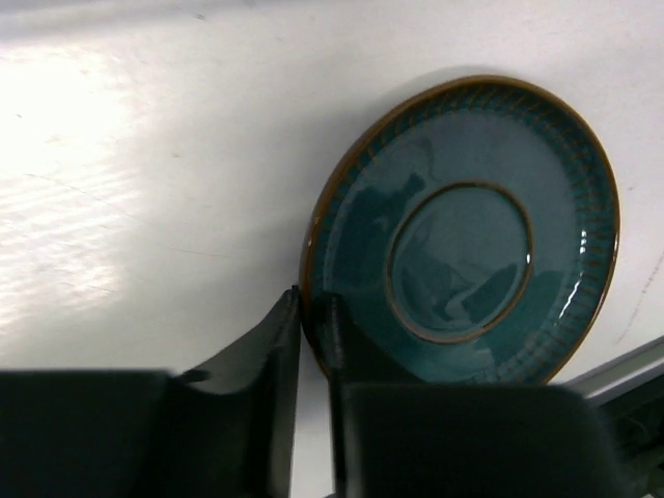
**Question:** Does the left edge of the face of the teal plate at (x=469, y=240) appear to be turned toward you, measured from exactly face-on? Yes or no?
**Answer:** yes

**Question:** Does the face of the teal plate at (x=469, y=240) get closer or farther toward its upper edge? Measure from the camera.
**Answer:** closer

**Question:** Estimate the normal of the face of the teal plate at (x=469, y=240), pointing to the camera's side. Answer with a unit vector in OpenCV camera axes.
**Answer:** (0.30, 0.25, -0.92)

